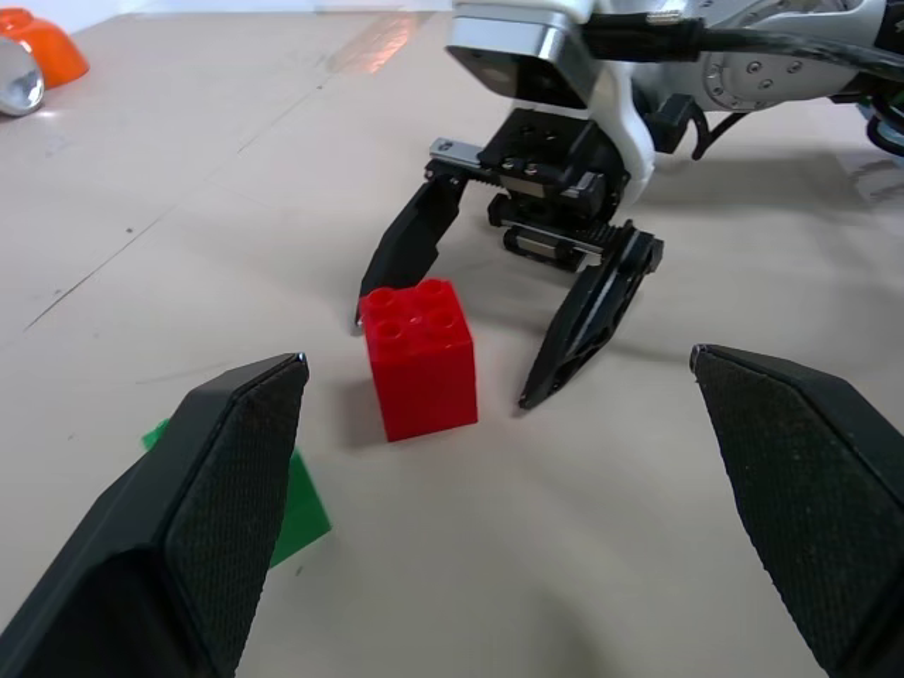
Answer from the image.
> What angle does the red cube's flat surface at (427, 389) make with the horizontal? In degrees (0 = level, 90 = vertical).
88 deg
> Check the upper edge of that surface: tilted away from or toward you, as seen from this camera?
toward
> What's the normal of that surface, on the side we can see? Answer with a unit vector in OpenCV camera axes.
x=0.23, y=0.67, z=-0.70
